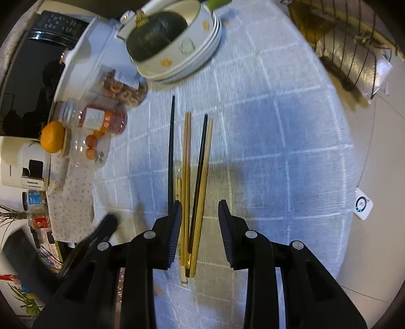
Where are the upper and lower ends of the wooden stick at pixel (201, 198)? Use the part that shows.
(210, 117) and (191, 277)

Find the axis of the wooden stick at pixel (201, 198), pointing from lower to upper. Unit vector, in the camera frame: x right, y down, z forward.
[0.11, -0.99, 0.01]

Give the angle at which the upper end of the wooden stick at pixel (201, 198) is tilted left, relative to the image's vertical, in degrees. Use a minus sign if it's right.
-7

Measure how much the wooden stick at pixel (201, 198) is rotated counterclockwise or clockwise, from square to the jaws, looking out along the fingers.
Clockwise by 7°

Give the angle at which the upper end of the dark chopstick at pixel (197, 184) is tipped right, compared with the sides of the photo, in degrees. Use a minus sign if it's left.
7

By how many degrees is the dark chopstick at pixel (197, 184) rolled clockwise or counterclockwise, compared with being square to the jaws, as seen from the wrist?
Clockwise by 7°

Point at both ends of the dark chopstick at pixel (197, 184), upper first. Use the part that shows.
(206, 114) and (189, 253)

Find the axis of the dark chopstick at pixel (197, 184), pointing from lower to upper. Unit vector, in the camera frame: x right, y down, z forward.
[0.13, -0.99, 0.00]

